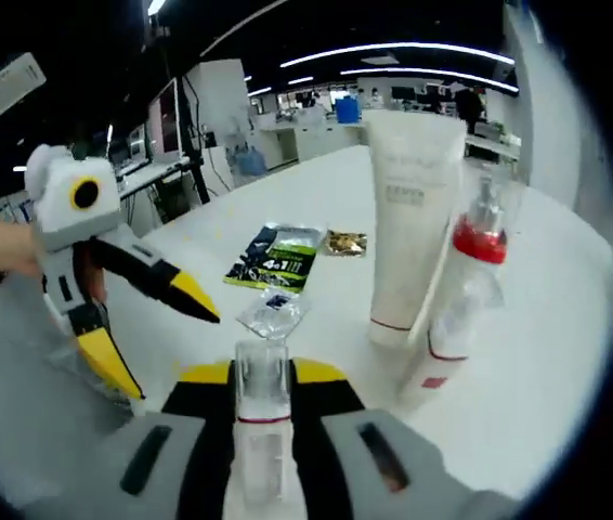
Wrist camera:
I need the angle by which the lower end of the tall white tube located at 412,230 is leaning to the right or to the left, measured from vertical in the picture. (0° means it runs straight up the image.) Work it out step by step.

Ends: lower 382,344; upper 417,112
Result: 9° to the left

